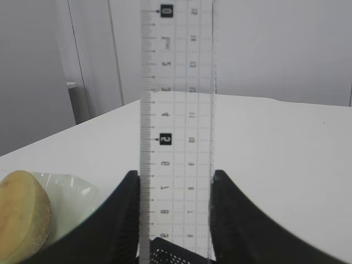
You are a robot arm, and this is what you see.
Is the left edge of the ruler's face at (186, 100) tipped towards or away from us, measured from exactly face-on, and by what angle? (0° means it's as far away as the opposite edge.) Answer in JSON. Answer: {"direction": "towards", "degrees": 5}
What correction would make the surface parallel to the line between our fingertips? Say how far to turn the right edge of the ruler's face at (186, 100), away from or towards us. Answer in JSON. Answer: {"turn": "towards", "degrees": 1}
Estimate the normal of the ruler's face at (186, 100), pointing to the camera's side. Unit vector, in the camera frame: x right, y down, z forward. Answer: x=0.04, y=0.12, z=-0.99
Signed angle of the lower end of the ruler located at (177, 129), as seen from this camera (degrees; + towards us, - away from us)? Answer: -8
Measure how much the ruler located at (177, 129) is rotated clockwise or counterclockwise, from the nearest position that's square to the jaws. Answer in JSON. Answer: {"direction": "none", "degrees": 0}
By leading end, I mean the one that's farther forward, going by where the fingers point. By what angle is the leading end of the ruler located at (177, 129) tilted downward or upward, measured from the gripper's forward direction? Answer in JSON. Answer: {"direction": "up", "degrees": 70}
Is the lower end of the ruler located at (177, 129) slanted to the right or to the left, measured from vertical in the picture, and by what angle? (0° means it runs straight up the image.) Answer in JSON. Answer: {"direction": "none", "degrees": 0}
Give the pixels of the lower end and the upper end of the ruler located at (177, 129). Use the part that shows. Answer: (177, 263) and (177, 0)
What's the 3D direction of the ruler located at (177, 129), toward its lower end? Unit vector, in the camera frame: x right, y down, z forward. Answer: x=0.00, y=0.99, z=0.11
